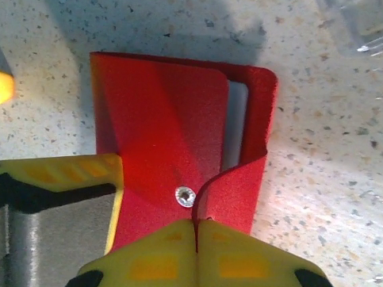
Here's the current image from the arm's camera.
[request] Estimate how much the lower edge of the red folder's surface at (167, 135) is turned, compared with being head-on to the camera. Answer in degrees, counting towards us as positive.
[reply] -19
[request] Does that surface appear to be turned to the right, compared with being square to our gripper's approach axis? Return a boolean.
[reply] False
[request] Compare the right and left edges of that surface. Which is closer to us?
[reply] The right edge.
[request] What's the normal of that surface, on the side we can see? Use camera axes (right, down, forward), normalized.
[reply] x=-0.48, y=0.29, z=-0.82
